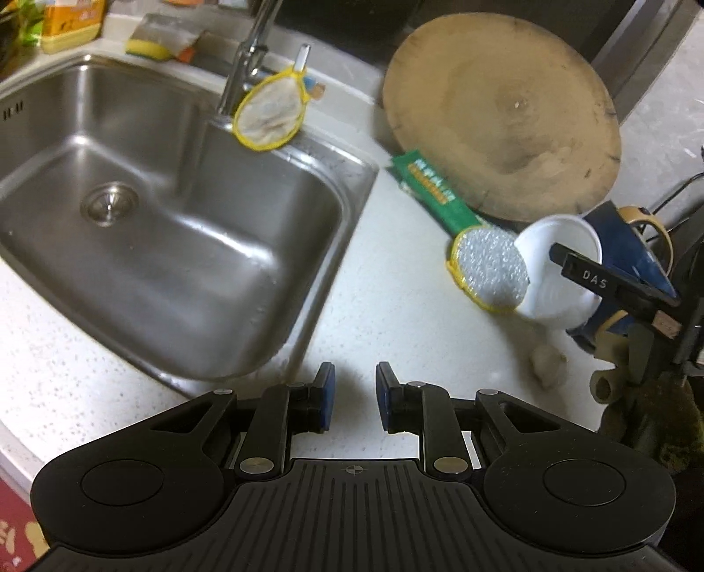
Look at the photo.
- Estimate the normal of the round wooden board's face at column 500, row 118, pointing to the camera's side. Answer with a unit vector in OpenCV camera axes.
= x=-0.20, y=0.41, z=-0.89
